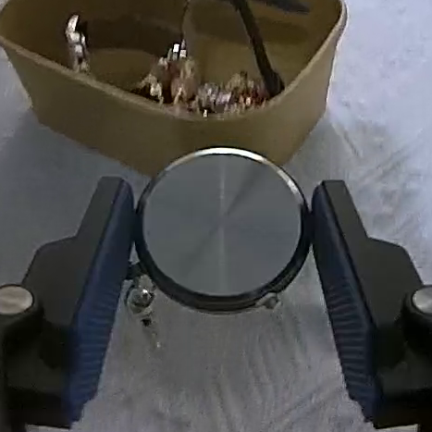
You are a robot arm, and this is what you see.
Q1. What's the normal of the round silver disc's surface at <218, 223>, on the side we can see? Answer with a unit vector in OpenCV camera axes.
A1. [-0.02, -0.29, -0.96]

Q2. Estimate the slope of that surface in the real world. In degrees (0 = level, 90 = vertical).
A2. 21°.

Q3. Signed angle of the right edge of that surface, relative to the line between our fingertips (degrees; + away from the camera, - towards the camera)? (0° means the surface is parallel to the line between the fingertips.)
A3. -2

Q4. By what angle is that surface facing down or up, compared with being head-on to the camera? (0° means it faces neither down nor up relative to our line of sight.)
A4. 16° up.

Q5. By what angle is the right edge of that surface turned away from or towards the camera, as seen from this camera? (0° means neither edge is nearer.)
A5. 1° towards the camera.

